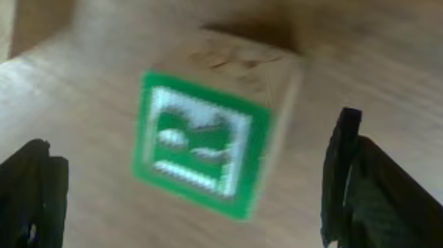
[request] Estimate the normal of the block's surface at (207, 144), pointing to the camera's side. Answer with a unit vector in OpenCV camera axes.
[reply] [-0.29, 0.45, -0.84]
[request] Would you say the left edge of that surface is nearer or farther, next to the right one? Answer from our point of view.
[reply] farther
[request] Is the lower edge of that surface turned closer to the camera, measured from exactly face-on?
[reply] no
